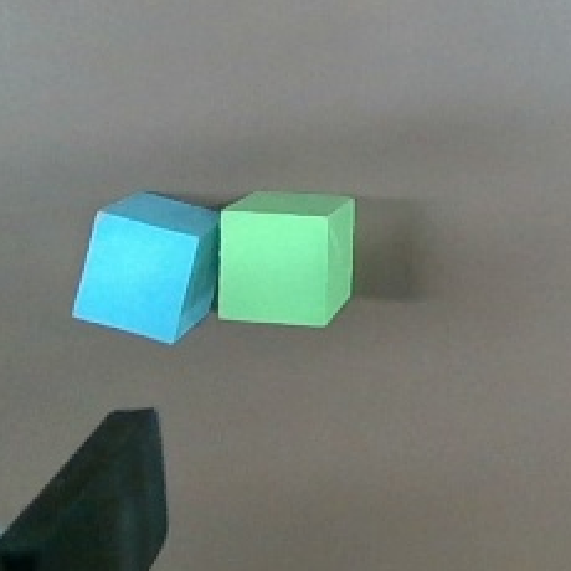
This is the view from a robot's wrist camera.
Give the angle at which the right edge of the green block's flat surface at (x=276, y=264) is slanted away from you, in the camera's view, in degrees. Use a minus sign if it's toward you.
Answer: -17
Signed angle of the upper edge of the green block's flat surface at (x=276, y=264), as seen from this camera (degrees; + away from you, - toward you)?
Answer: -14
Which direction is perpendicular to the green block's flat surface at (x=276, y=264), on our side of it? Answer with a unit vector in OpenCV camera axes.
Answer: [-0.27, 0.25, -0.93]
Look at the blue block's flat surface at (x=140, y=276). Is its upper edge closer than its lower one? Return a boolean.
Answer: true
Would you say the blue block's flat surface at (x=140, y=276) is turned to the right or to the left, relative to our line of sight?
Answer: to the left
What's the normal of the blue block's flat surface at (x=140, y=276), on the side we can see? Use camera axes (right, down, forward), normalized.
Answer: [-0.26, 0.25, -0.93]
